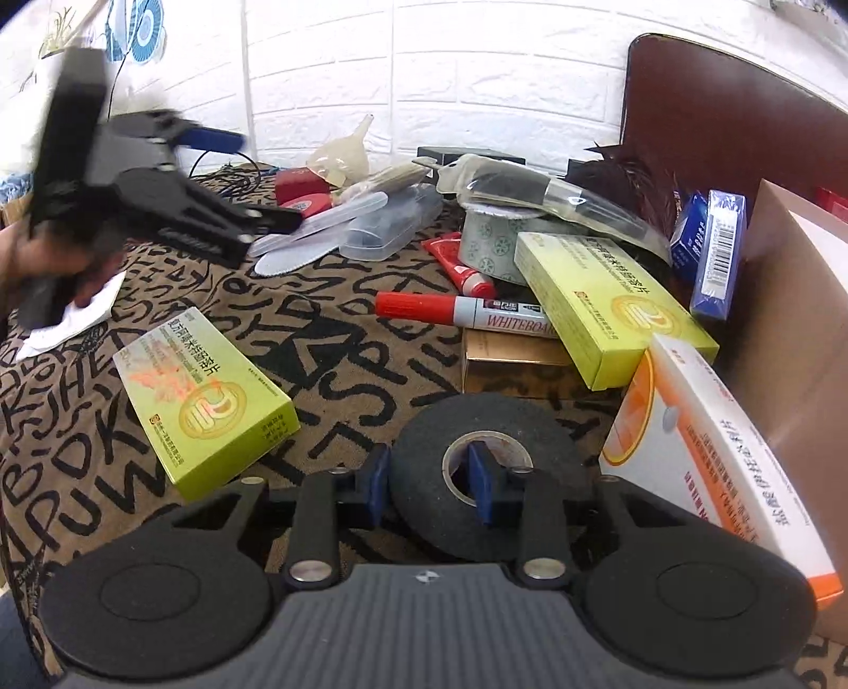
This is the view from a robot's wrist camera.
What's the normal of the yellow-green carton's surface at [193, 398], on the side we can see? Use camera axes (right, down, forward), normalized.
[0.02, -0.80, -0.61]
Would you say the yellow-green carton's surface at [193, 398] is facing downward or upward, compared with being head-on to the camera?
Up.
